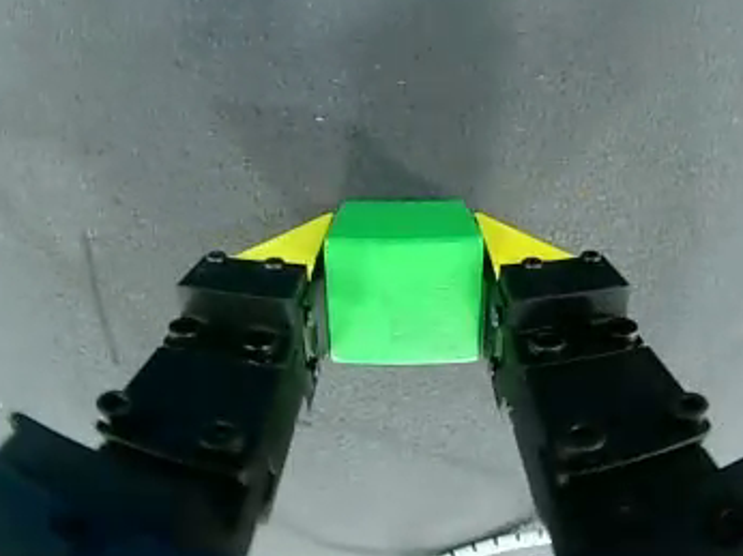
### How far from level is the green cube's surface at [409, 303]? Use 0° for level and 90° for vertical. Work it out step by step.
Normal (right, down, forward): x=-0.05, y=0.43, z=-0.90
Up: x=-0.03, y=0.43, z=-0.90
Result: 1°

